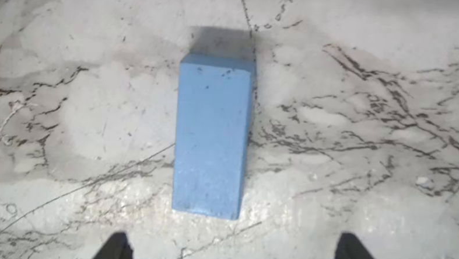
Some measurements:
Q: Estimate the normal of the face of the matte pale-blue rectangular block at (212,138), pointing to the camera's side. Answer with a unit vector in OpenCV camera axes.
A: (-0.16, 0.39, -0.91)
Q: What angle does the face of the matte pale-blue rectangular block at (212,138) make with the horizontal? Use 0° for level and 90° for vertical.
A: 1°
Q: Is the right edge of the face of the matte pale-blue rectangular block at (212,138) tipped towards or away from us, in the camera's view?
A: towards
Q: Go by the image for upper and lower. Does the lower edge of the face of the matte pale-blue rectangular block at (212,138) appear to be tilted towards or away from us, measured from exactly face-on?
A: away
